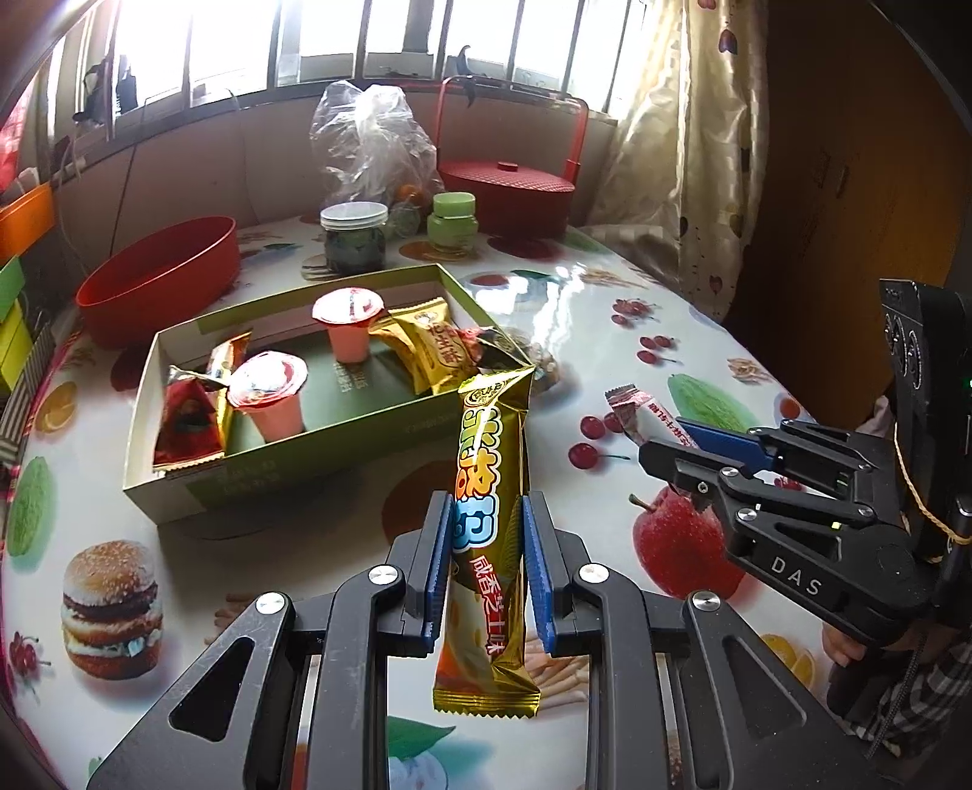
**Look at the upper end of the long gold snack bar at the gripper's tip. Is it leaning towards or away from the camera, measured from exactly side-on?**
Away.

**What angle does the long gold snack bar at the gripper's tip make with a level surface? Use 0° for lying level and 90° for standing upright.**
9°.

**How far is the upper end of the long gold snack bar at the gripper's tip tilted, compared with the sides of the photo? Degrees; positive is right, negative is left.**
4

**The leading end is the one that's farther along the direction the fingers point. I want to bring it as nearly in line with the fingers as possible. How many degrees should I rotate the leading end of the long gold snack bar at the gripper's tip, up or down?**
Turn it down by 40°.

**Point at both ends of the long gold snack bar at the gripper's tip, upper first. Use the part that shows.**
column 496, row 366 and column 474, row 715

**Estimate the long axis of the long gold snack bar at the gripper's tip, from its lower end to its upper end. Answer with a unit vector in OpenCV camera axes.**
[0.06, -0.80, 0.60]

